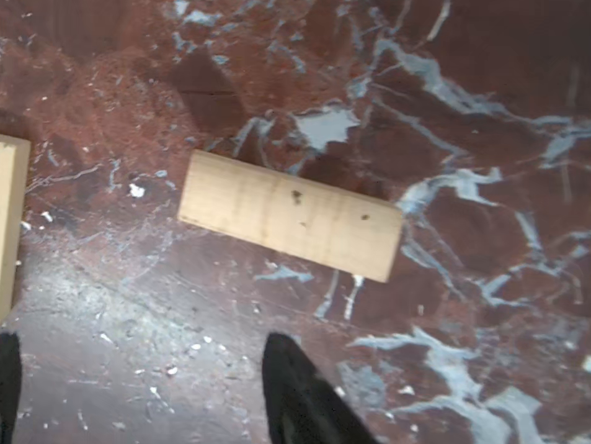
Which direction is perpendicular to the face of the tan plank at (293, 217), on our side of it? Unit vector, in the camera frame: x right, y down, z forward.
[0.15, 0.28, -0.95]
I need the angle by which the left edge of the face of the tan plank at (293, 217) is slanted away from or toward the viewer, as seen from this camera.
9° toward
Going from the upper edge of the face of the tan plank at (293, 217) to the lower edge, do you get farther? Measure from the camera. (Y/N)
Y
